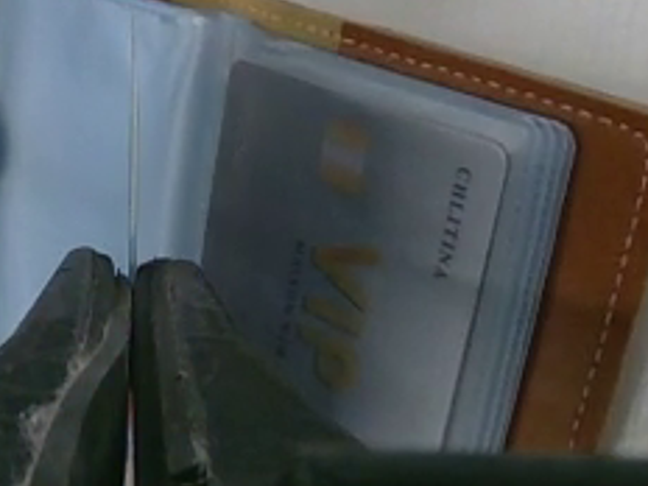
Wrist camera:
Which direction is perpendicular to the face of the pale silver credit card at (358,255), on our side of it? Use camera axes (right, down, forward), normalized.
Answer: (-0.57, 0.17, -0.81)
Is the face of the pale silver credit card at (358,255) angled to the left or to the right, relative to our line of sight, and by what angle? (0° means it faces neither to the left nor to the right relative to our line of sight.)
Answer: 33° left.
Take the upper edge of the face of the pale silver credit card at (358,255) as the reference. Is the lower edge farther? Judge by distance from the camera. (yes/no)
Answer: Yes.
